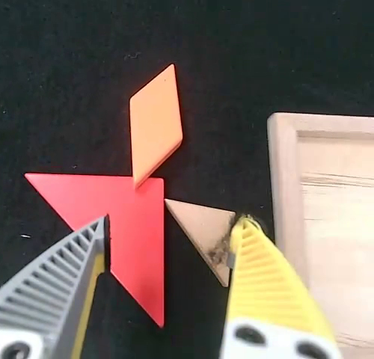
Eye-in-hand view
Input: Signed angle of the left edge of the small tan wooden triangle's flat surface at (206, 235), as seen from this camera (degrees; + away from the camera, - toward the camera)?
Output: -11
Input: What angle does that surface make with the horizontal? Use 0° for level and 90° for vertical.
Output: 2 deg
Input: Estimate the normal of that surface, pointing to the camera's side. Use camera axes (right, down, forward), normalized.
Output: [0.14, -0.26, -0.96]
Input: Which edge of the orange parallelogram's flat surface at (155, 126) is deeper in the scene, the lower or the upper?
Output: upper
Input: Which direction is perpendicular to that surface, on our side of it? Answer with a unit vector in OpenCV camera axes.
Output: [0.10, -0.34, -0.94]
